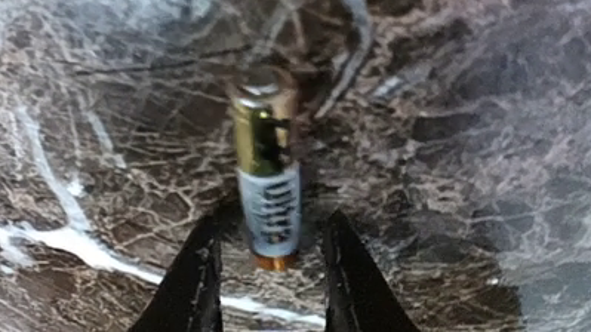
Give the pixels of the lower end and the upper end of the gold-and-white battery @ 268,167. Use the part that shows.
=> 276,269 and 260,65
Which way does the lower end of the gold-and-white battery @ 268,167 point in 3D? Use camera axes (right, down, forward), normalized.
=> x=0.03, y=0.76, z=0.65
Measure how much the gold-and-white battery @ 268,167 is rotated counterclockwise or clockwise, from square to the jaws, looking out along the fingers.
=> CCW by 3 deg
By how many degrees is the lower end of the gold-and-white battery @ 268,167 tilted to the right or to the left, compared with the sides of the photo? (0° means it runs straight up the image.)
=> Right by 5 deg
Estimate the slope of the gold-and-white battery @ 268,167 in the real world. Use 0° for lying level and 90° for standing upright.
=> 4 deg
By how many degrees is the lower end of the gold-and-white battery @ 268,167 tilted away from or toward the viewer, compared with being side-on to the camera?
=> Away by 42 deg
